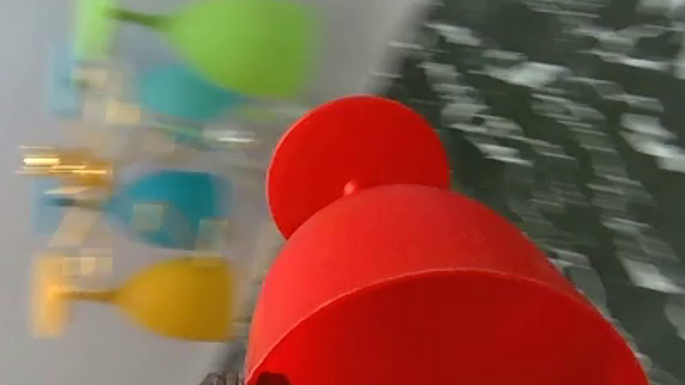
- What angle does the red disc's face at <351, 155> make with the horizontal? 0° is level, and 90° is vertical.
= 61°
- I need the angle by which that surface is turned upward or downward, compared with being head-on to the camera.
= downward by 2°
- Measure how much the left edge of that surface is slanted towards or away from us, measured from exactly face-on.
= towards us by 4°
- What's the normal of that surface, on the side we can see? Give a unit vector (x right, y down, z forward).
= x=0.05, y=0.08, z=-0.99
